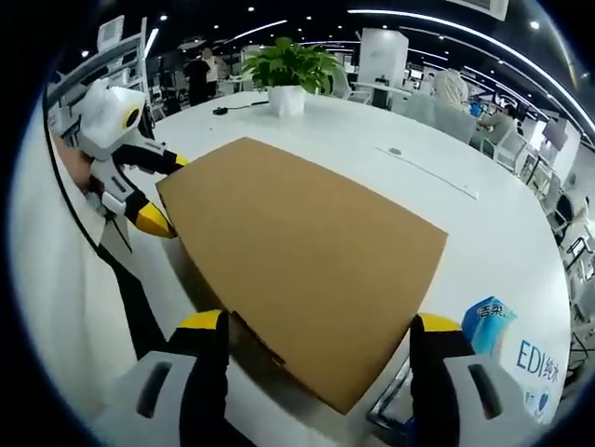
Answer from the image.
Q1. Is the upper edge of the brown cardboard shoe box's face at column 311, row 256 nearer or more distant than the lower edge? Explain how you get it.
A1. Normal (right, down, forward): (-0.05, -0.68, -0.73)
Result: more distant

